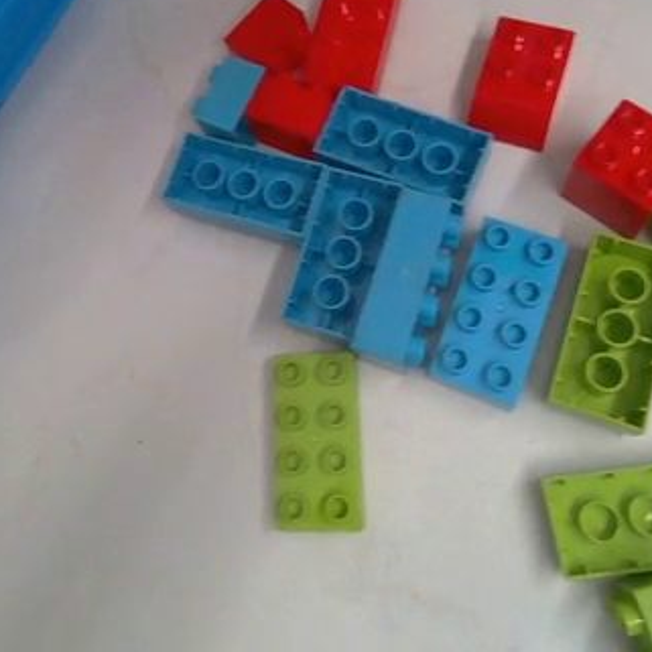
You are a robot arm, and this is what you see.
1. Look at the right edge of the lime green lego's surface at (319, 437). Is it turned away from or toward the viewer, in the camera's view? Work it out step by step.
Normal (right, down, forward): (-0.15, -0.18, -0.97)
Result: toward
